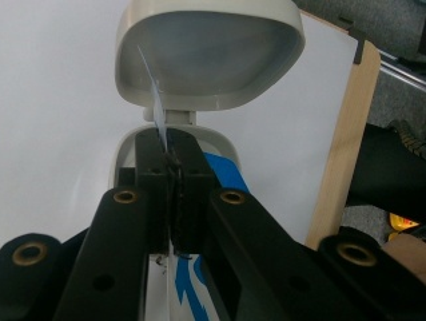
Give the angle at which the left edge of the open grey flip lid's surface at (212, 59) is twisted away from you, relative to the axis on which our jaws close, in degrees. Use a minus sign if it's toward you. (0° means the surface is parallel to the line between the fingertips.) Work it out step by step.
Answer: Normal (right, down, forward): (0.05, 0.97, -0.25)
Line between the fingertips: (0.97, 0.00, 0.23)
Result: 0
